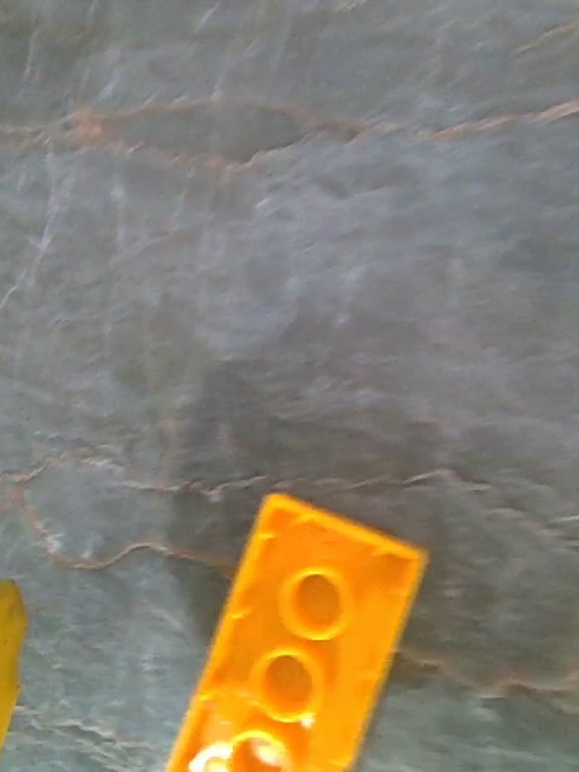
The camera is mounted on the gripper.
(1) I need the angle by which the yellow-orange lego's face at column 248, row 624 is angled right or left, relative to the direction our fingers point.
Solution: 15 deg left
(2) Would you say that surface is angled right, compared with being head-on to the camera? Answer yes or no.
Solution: no
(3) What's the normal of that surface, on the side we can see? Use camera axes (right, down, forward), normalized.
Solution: (-0.26, -0.14, -0.96)
